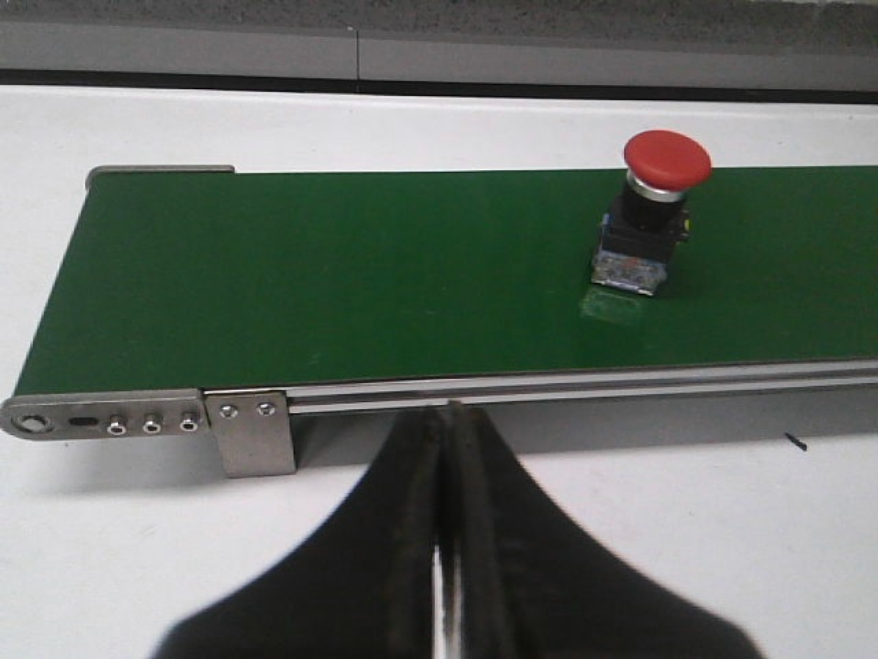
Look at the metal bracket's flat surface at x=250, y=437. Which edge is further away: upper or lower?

Lower.

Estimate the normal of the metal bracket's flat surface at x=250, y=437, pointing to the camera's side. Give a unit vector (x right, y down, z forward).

[0.11, 0.76, -0.64]

